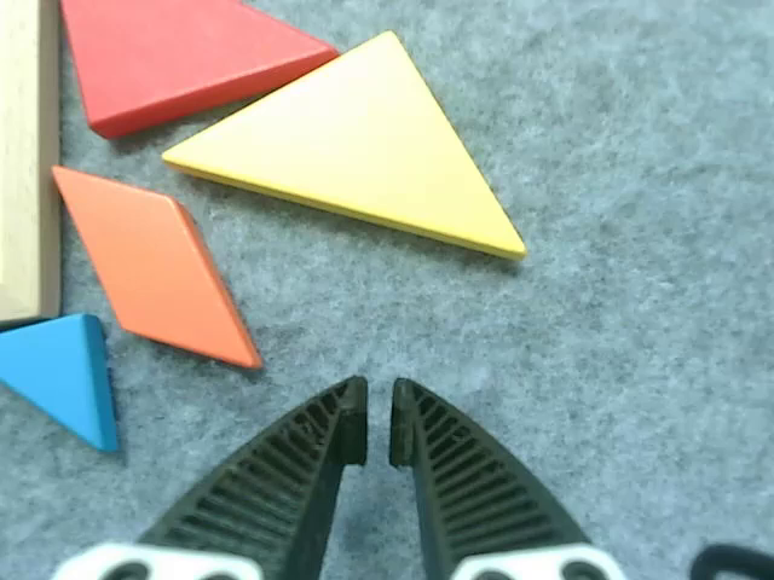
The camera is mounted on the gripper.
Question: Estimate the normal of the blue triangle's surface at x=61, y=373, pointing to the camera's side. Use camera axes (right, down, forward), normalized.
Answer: (-0.04, -0.15, -0.99)

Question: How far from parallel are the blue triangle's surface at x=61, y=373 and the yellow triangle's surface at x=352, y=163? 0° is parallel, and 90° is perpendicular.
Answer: 1 deg

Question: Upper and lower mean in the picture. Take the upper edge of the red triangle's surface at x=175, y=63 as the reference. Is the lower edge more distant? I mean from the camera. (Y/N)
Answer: N

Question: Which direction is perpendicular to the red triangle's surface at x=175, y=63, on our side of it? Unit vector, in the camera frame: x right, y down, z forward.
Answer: (-0.07, -0.15, -0.99)

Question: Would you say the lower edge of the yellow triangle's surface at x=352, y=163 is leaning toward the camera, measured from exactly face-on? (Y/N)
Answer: Y

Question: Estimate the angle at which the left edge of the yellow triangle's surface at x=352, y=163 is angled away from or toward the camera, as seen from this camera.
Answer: 7 deg away

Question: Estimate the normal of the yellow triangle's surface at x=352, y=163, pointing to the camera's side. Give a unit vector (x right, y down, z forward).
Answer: (-0.05, -0.17, -0.98)

